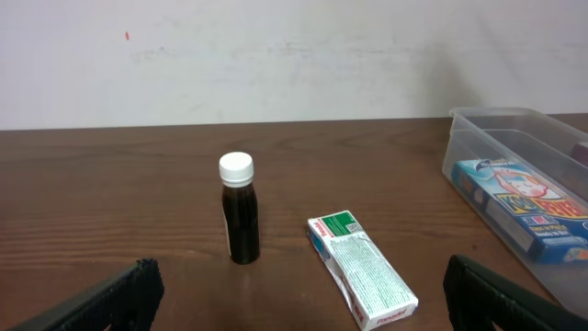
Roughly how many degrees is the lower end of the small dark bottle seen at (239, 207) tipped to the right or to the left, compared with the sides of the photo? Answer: To the right by 5 deg
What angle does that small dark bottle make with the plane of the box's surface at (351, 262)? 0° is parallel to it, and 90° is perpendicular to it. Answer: 84 deg
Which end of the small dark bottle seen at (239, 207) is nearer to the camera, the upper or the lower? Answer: The upper end
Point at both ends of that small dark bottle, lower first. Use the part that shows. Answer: (244, 263) and (234, 152)
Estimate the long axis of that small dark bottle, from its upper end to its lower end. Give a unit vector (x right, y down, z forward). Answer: (0.00, 0.90, 0.44)
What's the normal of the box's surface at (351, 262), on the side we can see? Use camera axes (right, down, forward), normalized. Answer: (0.03, -0.85, -0.53)
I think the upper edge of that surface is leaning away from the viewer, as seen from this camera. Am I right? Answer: Yes
